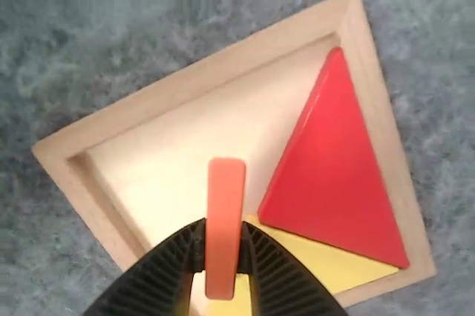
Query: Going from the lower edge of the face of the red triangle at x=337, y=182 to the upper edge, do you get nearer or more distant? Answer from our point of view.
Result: Nearer
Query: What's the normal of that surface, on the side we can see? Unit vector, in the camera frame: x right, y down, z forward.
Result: x=-0.02, y=0.28, z=-0.96
